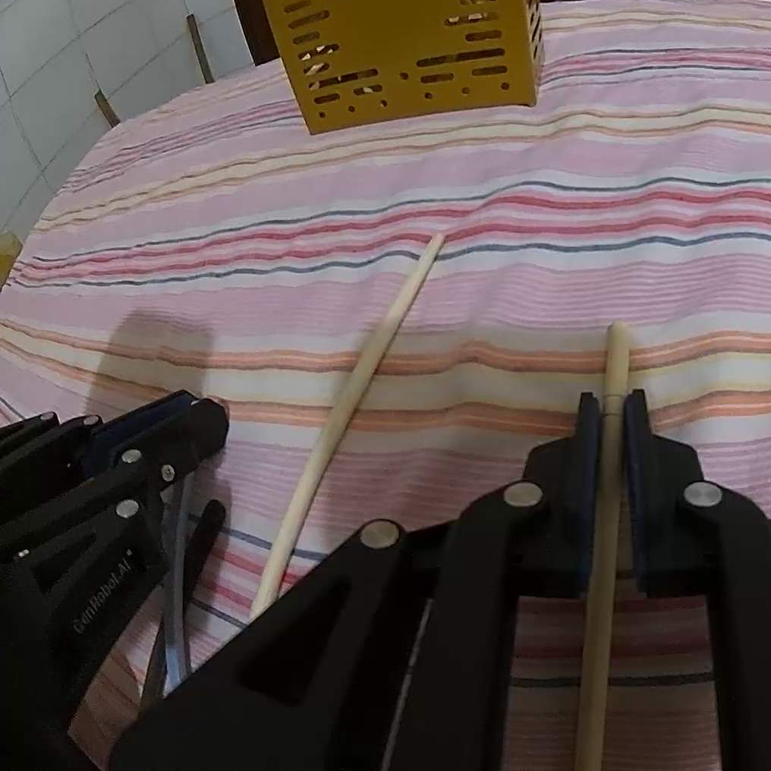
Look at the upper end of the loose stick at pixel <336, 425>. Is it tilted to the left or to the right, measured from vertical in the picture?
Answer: To the right.
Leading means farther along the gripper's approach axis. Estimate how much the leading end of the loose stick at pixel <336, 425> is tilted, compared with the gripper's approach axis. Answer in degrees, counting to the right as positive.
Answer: 17
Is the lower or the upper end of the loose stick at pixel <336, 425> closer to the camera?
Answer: The lower end.
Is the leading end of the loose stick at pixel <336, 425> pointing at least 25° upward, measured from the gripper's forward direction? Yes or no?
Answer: Yes.
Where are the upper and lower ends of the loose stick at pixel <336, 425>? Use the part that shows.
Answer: <443, 235> and <257, 623>
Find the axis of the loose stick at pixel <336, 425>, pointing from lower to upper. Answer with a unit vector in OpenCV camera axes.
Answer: (0.46, -0.85, 0.27)
